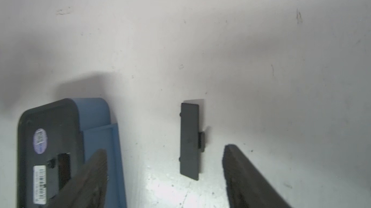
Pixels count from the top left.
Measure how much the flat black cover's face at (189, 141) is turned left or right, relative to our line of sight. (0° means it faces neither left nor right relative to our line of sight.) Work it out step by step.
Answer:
Normal (right, down, forward): (-0.35, 0.02, -0.94)
Result: 20° left
